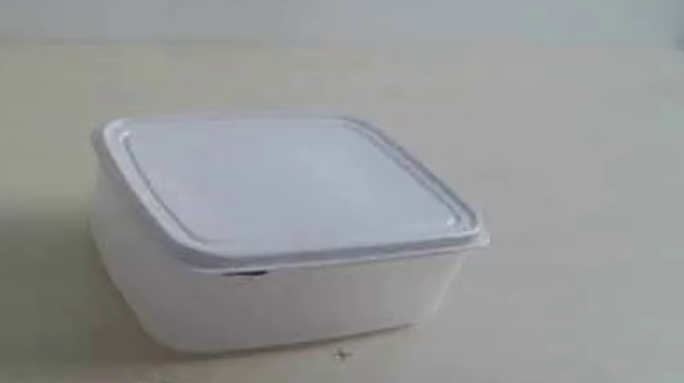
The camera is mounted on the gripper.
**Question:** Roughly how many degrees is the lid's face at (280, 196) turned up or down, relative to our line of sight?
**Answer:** 60 degrees up

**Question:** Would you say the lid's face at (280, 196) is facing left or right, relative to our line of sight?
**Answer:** right

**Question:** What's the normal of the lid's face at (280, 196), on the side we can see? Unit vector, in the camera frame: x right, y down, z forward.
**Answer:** [0.29, -0.84, -0.45]

